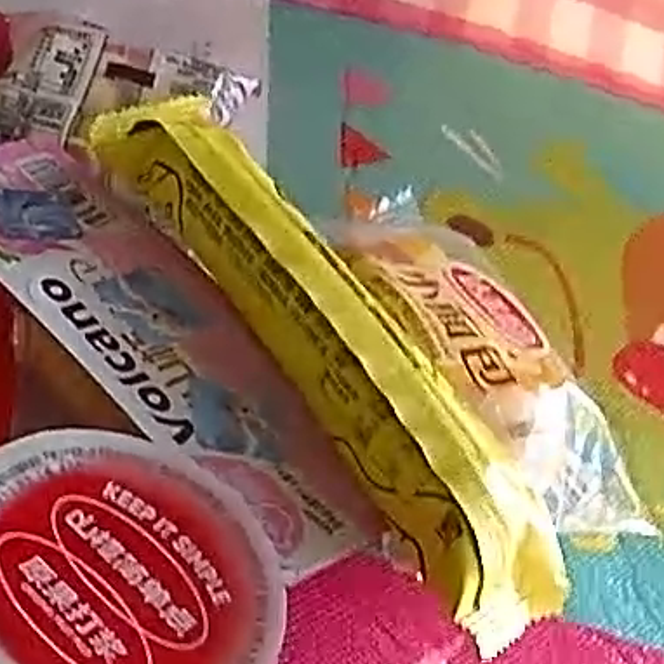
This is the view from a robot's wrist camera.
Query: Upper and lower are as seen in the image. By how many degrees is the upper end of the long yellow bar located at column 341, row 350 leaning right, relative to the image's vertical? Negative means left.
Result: -38
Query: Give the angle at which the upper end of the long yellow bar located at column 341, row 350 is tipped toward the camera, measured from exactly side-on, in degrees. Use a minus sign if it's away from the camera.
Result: -29
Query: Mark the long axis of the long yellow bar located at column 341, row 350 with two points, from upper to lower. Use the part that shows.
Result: column 119, row 90 and column 539, row 628
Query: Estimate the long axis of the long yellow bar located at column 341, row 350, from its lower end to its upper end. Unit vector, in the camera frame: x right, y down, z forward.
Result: (-0.57, -0.68, 0.46)
